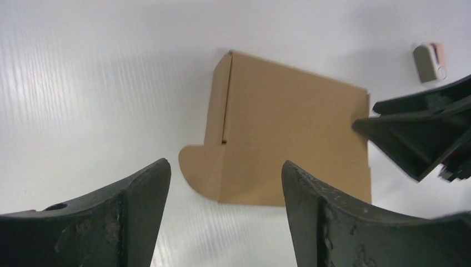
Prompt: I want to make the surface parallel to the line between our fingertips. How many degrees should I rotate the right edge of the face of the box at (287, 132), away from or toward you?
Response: turn it 21 degrees toward me

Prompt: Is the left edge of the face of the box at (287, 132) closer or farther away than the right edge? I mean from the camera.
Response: closer

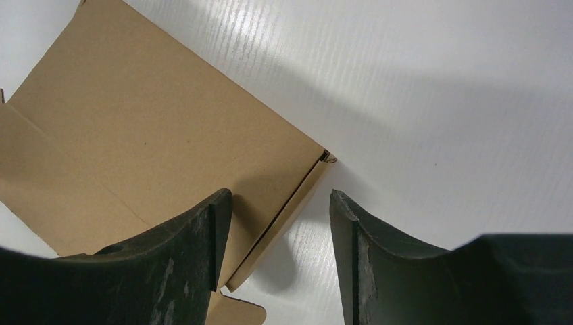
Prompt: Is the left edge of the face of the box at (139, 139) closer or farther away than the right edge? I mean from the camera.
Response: farther away

